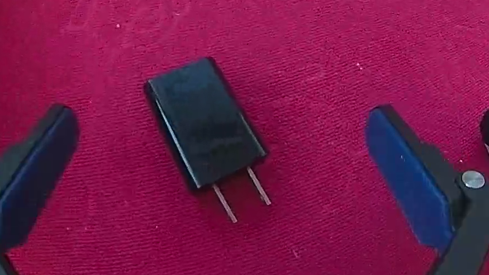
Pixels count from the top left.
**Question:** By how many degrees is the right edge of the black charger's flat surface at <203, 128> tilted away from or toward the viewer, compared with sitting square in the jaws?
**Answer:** Away by 2 degrees

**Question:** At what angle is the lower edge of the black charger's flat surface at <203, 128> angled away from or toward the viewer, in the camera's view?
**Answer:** Toward by 14 degrees

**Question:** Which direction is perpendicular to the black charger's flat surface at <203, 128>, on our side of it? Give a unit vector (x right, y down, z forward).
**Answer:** x=0.11, y=-0.22, z=-0.97

